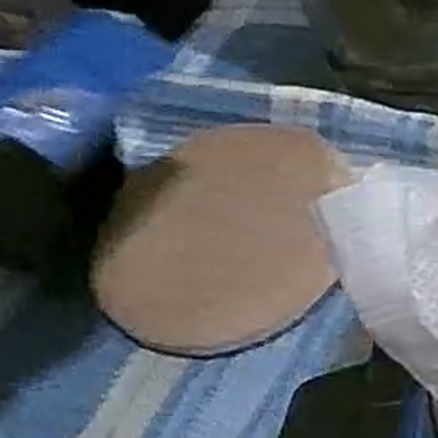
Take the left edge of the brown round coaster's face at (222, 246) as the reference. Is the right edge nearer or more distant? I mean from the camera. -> Nearer.
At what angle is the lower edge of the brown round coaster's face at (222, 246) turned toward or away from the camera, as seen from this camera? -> Toward the camera by 37 degrees.
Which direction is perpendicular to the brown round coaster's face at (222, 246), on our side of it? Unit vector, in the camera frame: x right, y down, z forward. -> [-0.38, -0.58, -0.72]
